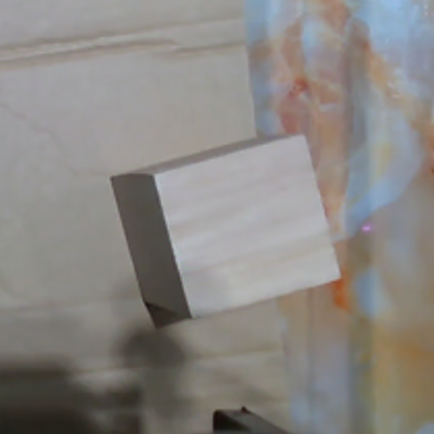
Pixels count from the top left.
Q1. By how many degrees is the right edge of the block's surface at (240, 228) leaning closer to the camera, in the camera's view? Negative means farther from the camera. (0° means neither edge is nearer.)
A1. -22

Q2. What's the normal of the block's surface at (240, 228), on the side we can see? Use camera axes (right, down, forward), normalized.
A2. (0.35, 0.04, -0.94)

